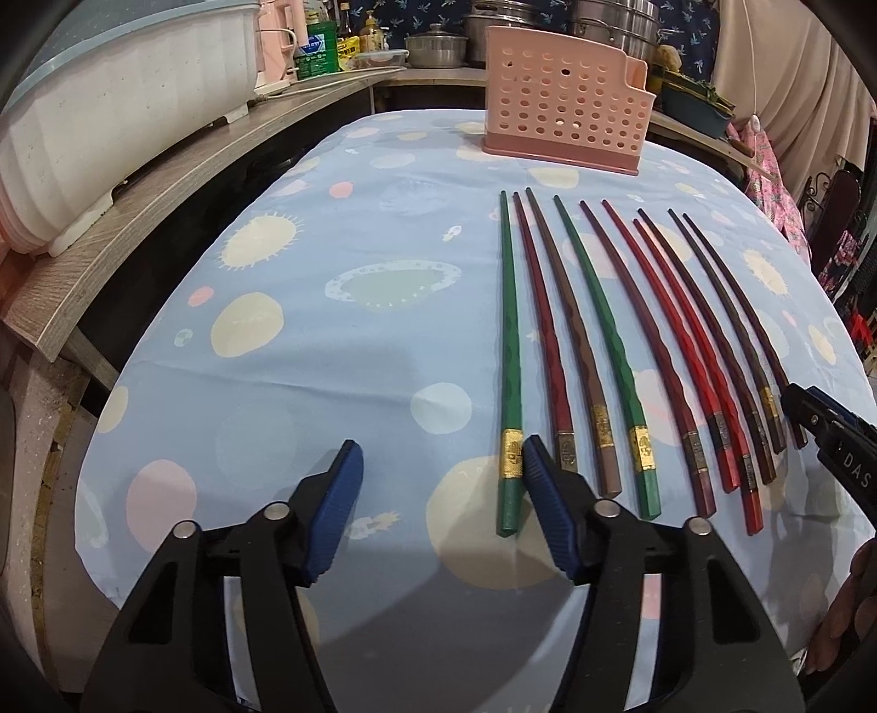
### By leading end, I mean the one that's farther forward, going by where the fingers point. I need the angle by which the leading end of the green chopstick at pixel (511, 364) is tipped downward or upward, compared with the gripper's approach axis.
38 deg upward

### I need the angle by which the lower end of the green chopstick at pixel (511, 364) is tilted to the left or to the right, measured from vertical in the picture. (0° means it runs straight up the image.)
1 deg to the right

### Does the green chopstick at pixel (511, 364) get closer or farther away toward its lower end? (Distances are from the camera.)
closer

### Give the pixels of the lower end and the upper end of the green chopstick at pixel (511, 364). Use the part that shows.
(507, 536) and (502, 191)

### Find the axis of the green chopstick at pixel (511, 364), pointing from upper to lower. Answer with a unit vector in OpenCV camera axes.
[-0.11, 0.80, -0.59]

